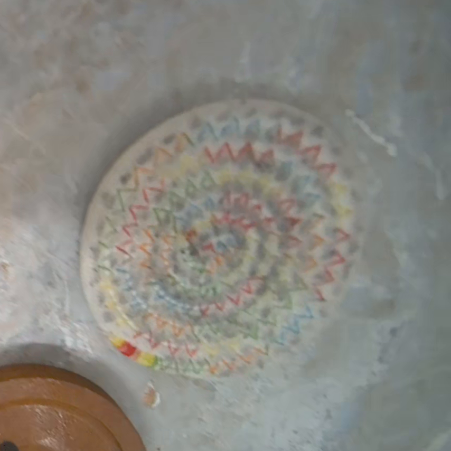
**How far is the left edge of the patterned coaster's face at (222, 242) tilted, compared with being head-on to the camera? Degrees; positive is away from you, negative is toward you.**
-35

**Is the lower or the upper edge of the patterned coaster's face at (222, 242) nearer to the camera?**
The upper edge

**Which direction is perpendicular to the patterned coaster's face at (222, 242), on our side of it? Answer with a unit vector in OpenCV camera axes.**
[0.57, 0.16, -0.81]

